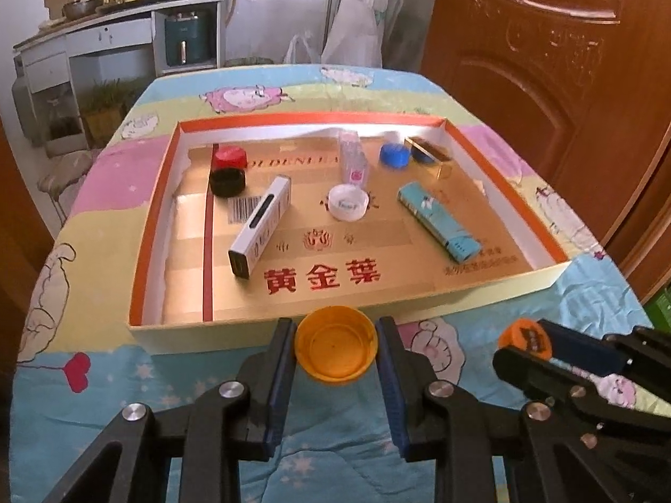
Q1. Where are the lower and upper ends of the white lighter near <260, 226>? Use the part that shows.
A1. <232, 275> and <289, 177>

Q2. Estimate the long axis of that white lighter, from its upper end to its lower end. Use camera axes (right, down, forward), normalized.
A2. x=-0.27, y=0.74, z=-0.61

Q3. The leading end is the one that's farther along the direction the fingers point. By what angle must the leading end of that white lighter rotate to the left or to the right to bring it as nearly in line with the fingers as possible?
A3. turn it left by 19 degrees

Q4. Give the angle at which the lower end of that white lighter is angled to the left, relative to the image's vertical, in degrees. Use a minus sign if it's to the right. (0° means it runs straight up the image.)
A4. 31

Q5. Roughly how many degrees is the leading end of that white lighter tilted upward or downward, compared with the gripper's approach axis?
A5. up by 34 degrees

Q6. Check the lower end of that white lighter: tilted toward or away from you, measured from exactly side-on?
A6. toward

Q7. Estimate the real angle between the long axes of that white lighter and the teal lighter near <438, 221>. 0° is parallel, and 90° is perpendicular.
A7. 47 degrees

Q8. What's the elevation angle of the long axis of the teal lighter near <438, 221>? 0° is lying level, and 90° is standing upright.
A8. 3 degrees

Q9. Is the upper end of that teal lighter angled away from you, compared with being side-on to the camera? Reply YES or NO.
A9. YES

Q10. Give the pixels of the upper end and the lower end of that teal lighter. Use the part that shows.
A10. <402, 186> and <473, 258>

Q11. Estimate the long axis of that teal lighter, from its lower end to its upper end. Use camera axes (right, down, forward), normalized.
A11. x=-0.52, y=-0.70, z=0.49

